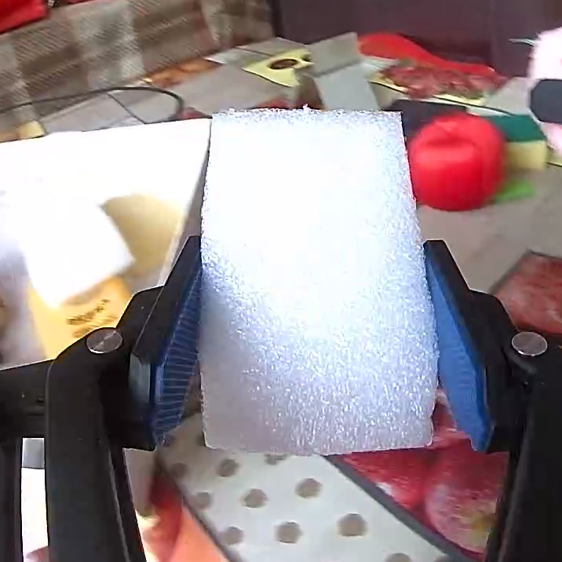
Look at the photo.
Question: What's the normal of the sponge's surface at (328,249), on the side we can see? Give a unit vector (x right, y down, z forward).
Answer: x=0.00, y=-0.33, z=-0.94

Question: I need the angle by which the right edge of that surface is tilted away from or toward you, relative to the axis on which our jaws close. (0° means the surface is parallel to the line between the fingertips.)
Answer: away by 3°

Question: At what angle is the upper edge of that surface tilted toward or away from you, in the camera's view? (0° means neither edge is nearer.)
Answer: away by 23°

